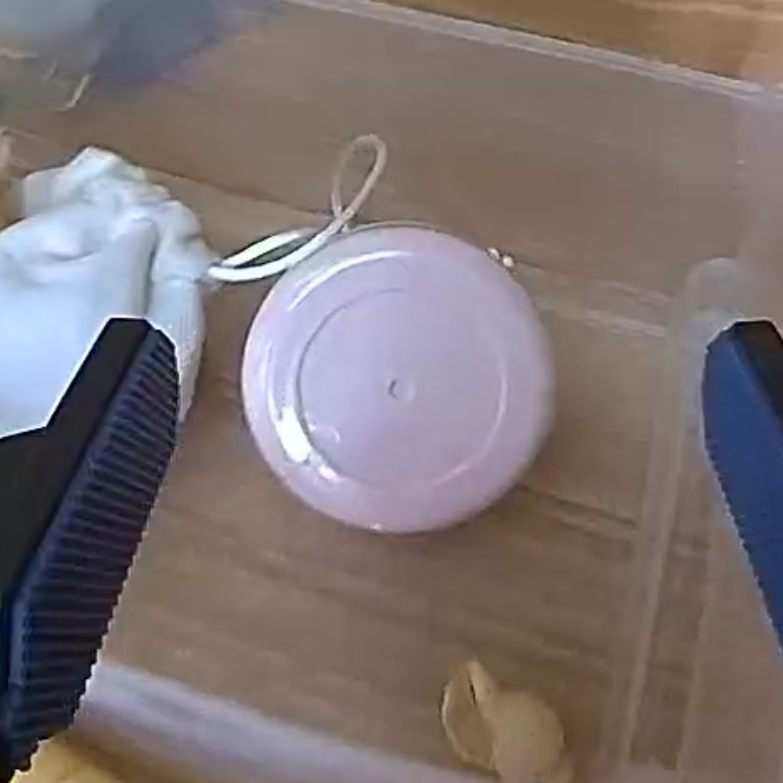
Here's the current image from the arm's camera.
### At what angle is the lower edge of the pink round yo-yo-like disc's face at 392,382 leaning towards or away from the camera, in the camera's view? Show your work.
Normal (right, down, forward): x=-0.02, y=0.16, z=-0.99
Result: away by 9°

